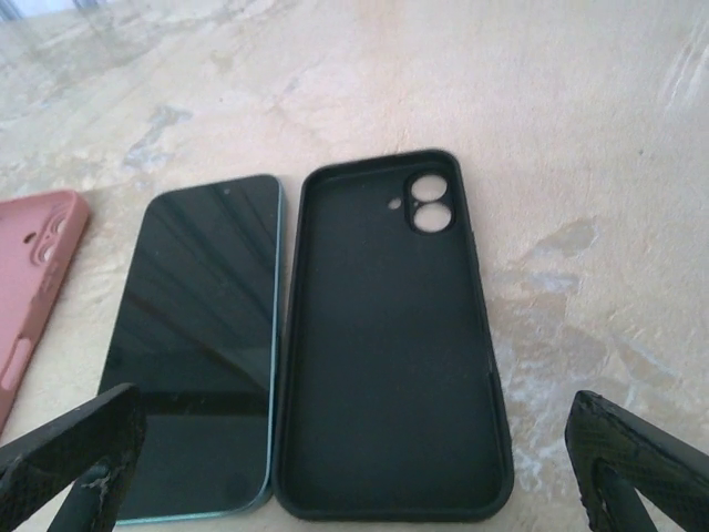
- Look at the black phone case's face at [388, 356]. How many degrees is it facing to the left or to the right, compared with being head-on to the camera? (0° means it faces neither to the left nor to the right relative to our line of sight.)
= Left by 6°.
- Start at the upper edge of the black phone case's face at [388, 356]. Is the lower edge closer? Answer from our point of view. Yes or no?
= Yes.
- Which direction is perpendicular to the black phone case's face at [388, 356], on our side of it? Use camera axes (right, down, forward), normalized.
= x=-0.16, y=-0.55, z=-0.82
